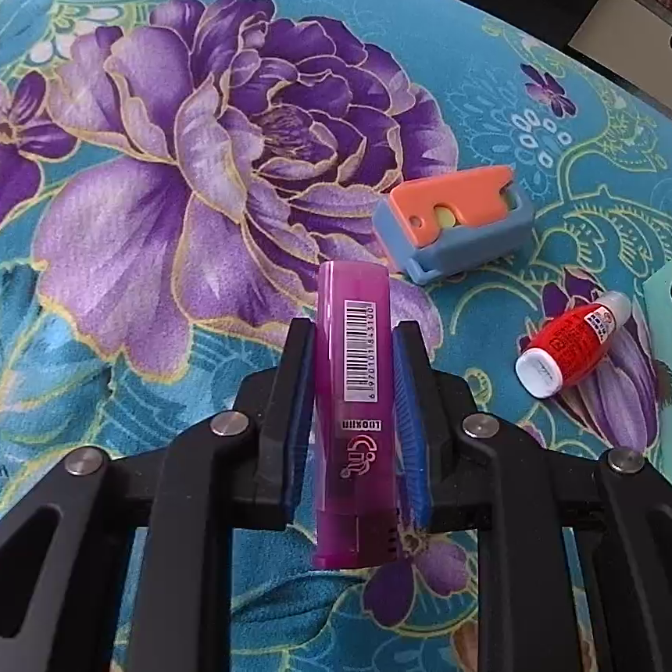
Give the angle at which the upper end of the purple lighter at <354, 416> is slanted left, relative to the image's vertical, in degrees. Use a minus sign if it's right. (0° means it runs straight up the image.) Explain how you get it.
Ends: upper <352, 262>; lower <357, 568>
Result: 1
